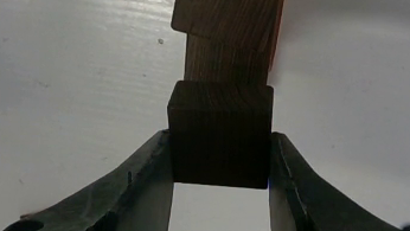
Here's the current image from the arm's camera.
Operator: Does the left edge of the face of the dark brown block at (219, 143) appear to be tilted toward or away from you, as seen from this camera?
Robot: away
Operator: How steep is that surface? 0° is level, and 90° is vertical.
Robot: 2 degrees
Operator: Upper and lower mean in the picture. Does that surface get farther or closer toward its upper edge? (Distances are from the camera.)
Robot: closer
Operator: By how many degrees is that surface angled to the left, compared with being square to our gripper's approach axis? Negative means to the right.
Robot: 5
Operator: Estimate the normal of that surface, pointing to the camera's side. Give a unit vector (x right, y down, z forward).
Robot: (-0.15, 0.51, -0.85)
